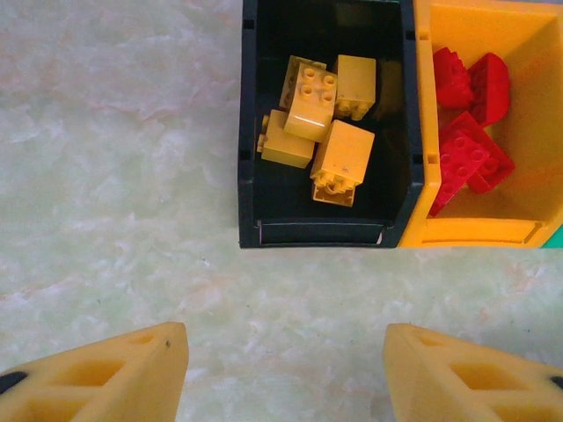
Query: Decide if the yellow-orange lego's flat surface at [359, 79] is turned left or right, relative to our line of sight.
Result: right
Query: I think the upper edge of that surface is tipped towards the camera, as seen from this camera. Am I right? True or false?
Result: false
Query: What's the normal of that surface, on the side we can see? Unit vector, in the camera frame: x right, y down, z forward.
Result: [0.09, -0.12, -0.99]
